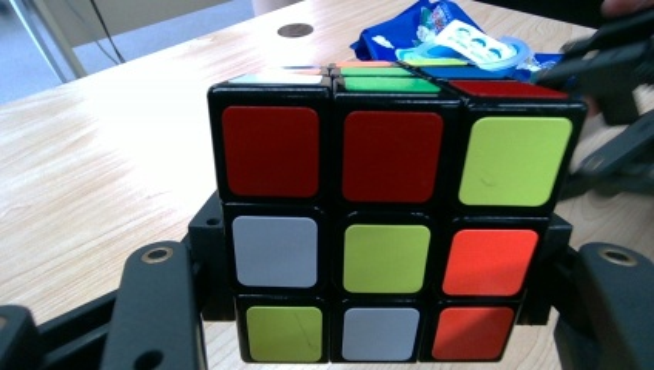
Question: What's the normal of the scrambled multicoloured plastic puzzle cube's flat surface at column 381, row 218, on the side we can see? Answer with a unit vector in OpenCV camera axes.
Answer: [-0.03, 0.38, -0.92]

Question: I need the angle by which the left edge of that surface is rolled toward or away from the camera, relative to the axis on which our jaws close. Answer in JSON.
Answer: {"direction": "away", "degrees": 2}

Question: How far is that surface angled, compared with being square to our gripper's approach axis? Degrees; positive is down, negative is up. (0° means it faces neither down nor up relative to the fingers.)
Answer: 5

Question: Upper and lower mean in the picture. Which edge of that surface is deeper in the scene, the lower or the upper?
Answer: The lower edge

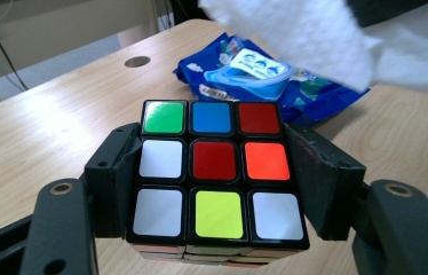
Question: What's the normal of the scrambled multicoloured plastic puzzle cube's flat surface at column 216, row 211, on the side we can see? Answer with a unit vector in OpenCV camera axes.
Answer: [0.08, -0.50, -0.87]

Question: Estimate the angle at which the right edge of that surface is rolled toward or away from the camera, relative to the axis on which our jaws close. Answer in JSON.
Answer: {"direction": "toward", "degrees": 1}

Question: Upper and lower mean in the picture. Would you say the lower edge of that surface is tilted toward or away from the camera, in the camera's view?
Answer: Toward

